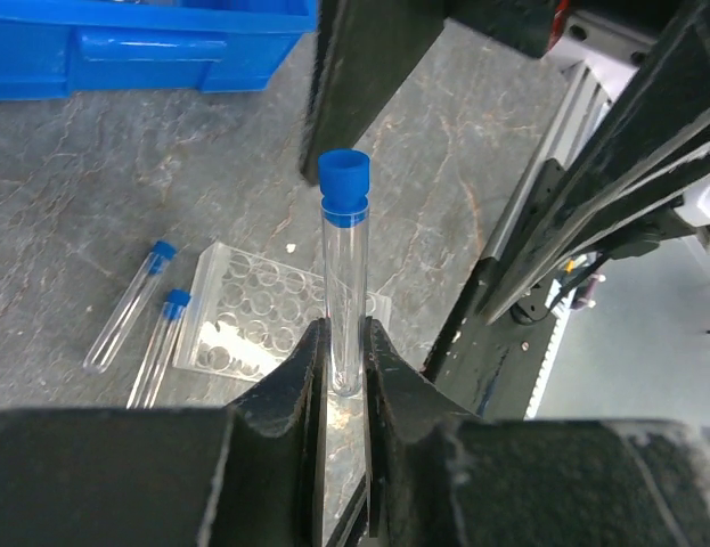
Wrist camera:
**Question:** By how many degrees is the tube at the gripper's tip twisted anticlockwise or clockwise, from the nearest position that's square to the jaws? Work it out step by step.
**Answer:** Ends: upper [346, 149]; lower [346, 396]
Axis, lower to upper (right, down, forward): (0.01, -0.81, -0.59)
Fingers: (-0.01, -0.77, 0.64)
Result: 1 degree clockwise

